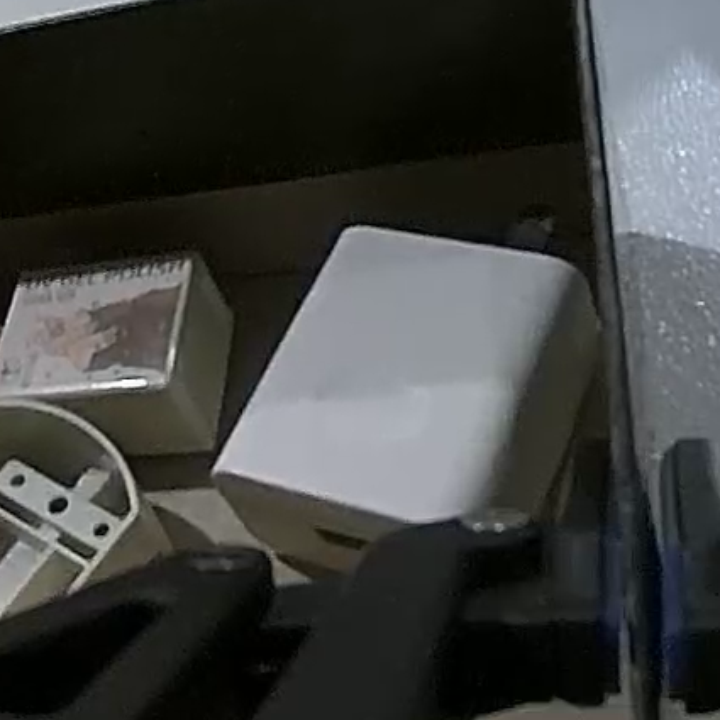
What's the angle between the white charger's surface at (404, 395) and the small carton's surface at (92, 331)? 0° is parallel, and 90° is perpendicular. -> 0 degrees
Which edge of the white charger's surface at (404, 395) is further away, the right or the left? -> left
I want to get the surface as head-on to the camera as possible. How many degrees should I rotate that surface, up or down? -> turn it down by 35 degrees
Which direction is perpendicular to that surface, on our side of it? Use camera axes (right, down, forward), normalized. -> [-0.29, -0.57, -0.77]
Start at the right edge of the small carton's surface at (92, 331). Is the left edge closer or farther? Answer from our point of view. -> farther
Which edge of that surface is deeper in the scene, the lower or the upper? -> upper
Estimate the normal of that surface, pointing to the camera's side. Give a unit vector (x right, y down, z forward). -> [-0.29, -0.57, -0.77]
